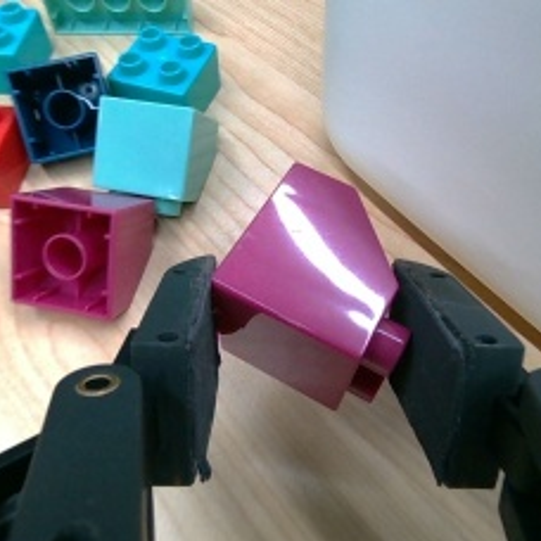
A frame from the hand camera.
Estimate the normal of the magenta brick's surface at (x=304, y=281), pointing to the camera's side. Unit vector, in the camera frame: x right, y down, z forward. x=0.06, y=-0.61, z=-0.79
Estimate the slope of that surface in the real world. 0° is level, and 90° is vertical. 6°
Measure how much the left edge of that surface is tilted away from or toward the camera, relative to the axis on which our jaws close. 2° toward the camera
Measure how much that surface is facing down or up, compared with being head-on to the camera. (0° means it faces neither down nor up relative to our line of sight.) 37° up
